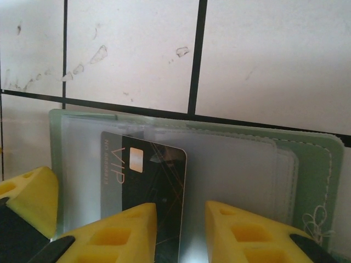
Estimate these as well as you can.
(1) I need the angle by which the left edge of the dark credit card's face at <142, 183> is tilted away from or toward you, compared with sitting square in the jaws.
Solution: 31° away from me
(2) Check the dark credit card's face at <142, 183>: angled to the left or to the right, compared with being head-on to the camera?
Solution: To the left
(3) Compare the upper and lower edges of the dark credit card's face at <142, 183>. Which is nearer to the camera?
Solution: The upper edge
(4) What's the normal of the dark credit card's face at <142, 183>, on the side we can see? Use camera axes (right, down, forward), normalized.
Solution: x=-0.52, y=0.10, z=-0.85
